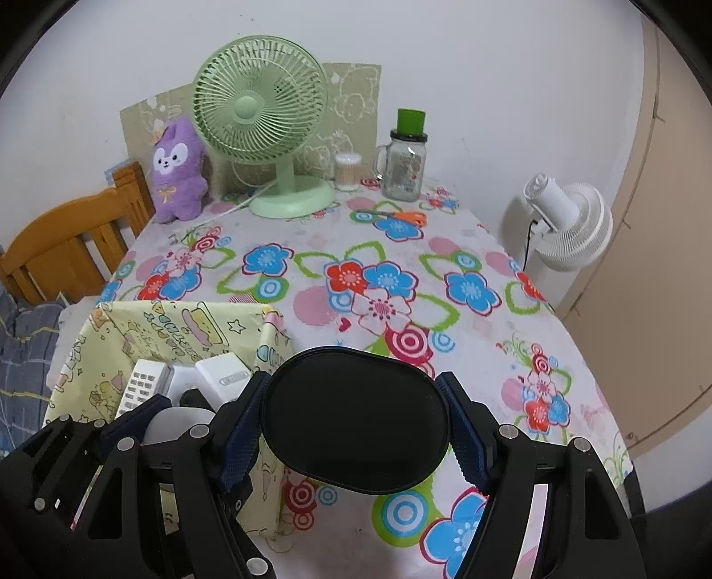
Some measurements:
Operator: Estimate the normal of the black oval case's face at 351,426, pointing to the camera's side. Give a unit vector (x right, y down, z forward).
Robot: x=-0.08, y=-0.66, z=-0.75
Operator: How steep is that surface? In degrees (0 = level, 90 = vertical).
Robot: 8 degrees.
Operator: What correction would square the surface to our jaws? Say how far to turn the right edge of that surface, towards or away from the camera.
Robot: Turn it 5 degrees away from the camera.
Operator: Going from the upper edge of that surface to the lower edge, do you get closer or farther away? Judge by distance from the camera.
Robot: Closer.
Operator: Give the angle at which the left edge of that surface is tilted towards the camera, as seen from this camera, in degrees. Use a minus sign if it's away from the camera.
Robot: -6
